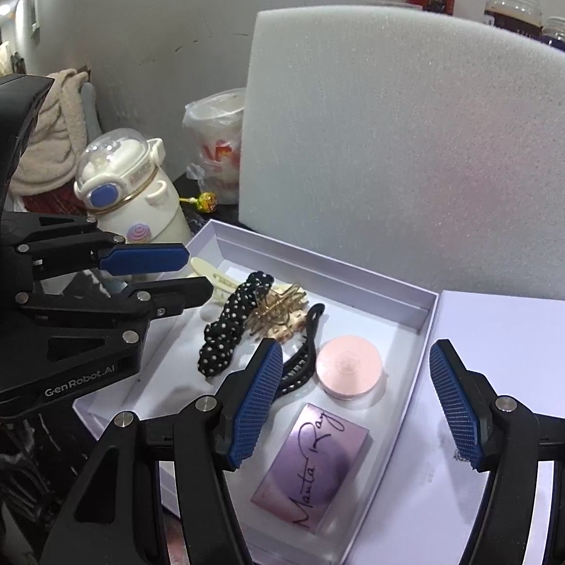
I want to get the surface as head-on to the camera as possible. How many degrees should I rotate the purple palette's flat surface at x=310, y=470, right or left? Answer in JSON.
{"turn": "right", "degrees": 7}
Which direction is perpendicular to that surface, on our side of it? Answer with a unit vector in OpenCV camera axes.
(-0.17, -0.60, -0.78)
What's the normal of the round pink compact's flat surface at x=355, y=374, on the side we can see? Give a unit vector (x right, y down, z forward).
(-0.15, -0.58, -0.80)
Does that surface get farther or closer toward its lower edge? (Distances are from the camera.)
closer
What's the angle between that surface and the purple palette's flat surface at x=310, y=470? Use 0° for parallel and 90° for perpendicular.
2°
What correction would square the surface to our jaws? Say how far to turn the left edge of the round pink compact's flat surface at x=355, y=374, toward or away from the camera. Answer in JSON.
{"turn": "away", "degrees": 2}
